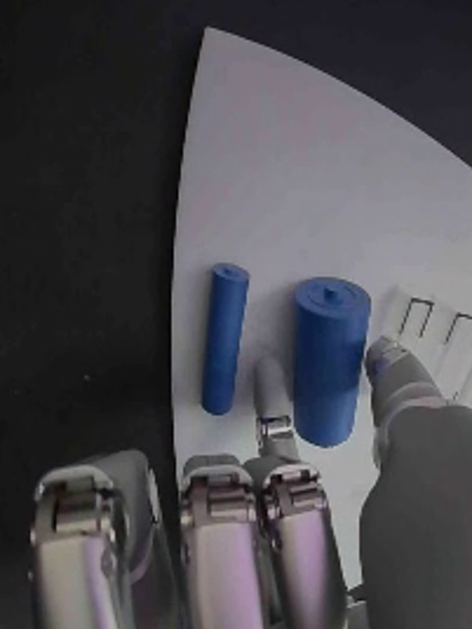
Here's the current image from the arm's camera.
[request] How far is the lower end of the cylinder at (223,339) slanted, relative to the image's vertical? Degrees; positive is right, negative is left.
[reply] -6
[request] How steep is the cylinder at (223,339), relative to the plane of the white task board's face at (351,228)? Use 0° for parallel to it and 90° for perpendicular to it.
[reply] 5 degrees
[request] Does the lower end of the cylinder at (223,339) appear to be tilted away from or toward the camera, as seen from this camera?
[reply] Away
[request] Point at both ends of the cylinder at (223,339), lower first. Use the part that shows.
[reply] (216,414) and (232,265)
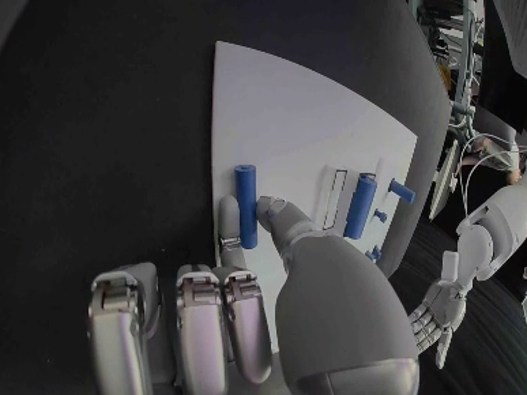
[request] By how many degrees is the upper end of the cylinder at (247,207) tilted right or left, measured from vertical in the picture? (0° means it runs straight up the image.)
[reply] 3 degrees left
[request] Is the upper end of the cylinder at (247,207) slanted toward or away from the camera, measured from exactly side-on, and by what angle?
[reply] 25 degrees toward
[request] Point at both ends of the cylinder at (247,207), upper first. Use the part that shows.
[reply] (245,165) and (249,248)
